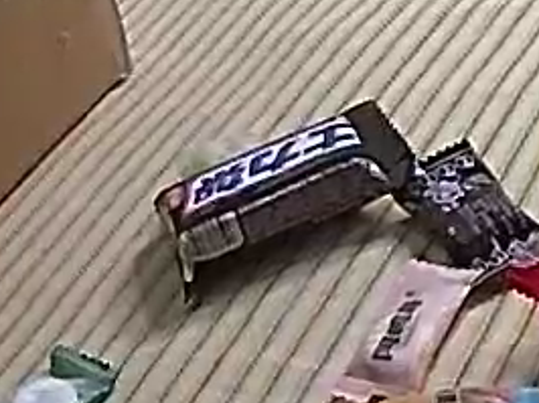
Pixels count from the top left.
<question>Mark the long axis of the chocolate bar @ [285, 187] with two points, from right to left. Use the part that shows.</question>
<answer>[405, 137] and [166, 238]</answer>
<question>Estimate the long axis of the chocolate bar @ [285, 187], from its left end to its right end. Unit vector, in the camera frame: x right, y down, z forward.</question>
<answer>[0.92, -0.38, 0.11]</answer>
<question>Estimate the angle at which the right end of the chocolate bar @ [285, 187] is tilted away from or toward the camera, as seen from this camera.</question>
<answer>7 degrees away from the camera</answer>
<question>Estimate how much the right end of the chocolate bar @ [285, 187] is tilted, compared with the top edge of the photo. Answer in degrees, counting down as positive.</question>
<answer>-23</answer>
